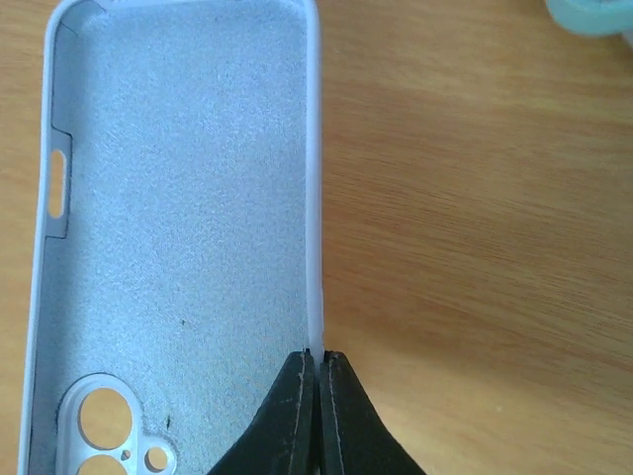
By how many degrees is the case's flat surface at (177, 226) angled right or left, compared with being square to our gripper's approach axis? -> left by 8 degrees
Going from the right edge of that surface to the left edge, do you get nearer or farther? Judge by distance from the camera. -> farther
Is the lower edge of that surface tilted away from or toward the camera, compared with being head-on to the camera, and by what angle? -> toward by 6 degrees
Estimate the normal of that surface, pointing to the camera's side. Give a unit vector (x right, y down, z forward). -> (-0.13, -0.07, -0.99)
